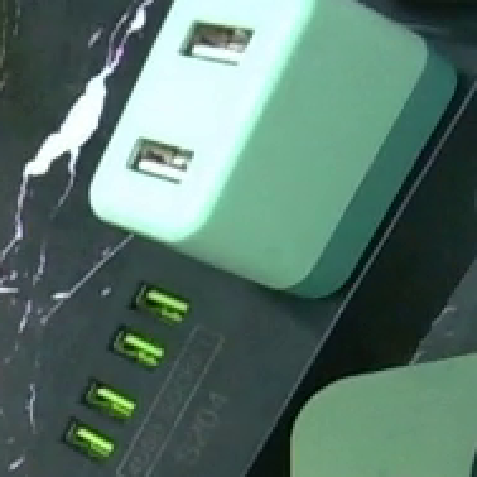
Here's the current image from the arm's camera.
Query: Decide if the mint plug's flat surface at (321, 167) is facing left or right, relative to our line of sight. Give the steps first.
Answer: Normal (right, down, forward): x=0.73, y=0.29, z=-0.62
Result: right
